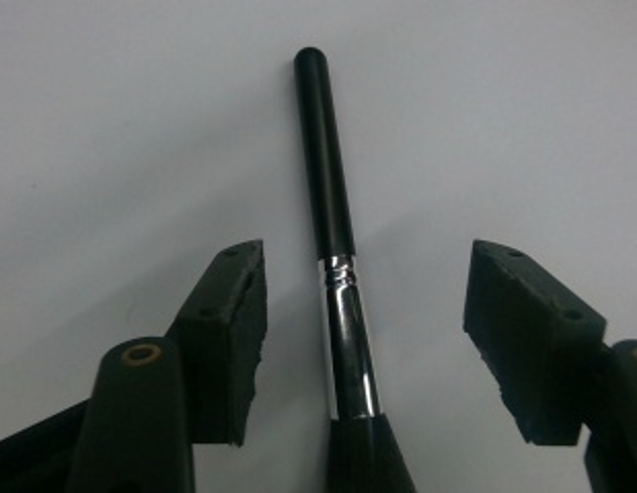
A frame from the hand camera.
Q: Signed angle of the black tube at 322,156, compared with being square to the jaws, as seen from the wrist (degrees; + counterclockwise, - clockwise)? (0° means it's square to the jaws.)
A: 9
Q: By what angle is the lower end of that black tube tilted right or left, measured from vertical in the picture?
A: Right by 8 degrees
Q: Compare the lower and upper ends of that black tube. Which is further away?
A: Upper
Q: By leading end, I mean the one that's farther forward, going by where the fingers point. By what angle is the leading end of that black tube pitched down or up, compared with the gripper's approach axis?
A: Up by 59 degrees
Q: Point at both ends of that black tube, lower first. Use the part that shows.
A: 336,256 and 306,48
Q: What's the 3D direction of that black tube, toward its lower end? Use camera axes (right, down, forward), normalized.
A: x=0.13, y=0.96, z=-0.24
